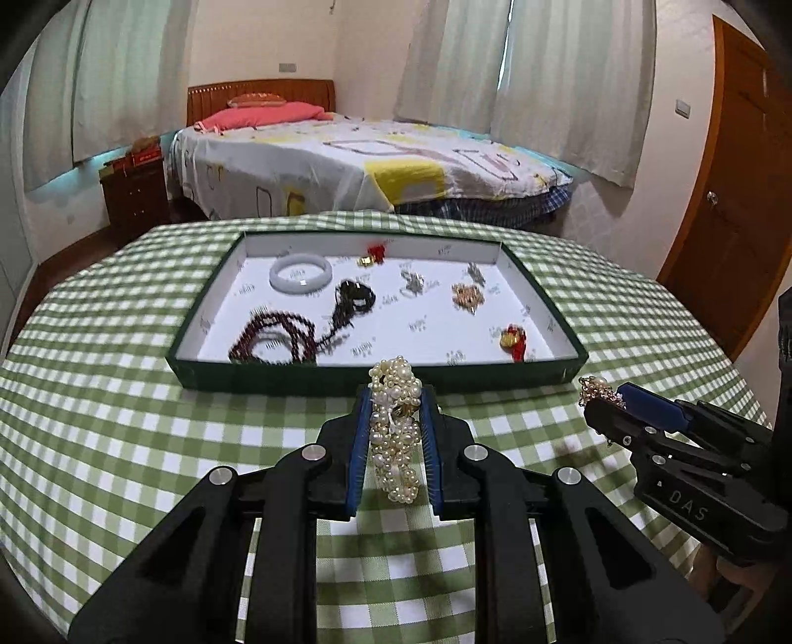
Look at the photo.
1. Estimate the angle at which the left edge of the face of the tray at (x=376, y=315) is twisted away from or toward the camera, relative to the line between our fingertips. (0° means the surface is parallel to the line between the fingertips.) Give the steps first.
Normal (right, down, forward): [0.11, -0.75, -0.65]
Line between the fingertips: [1.00, 0.01, 0.01]
Result: Toward by 6°.
